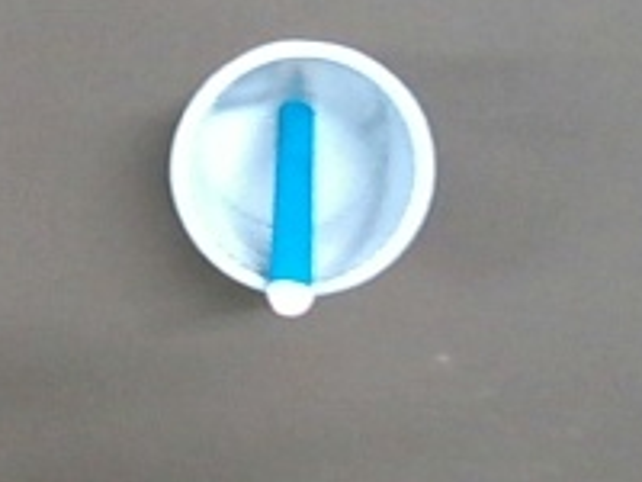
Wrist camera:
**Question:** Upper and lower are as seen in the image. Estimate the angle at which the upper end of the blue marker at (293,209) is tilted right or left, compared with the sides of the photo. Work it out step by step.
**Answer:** Ends: upper (296,101); lower (290,316)
Result: right by 2°

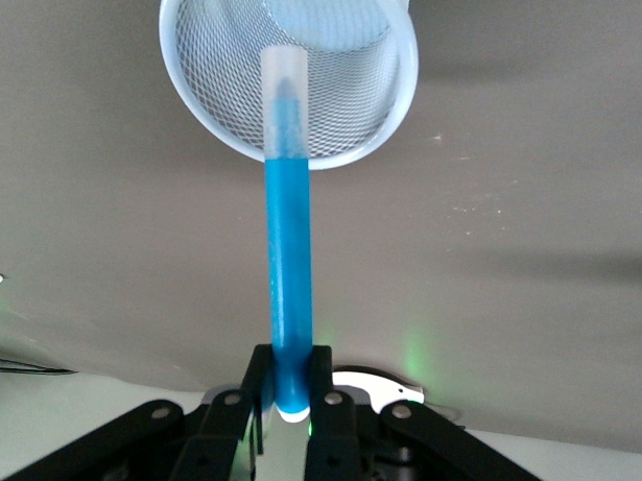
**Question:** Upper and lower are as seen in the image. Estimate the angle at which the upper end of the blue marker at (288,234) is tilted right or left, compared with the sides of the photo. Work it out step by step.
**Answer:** Ends: upper (283,47); lower (295,421)
Result: left by 2°

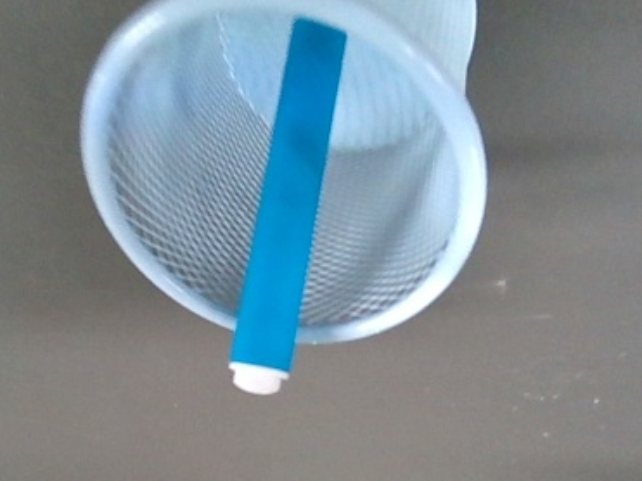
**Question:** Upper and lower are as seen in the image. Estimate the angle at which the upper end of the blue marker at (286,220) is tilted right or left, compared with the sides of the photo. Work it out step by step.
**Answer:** Ends: upper (321,23); lower (255,393)
Result: right by 10°

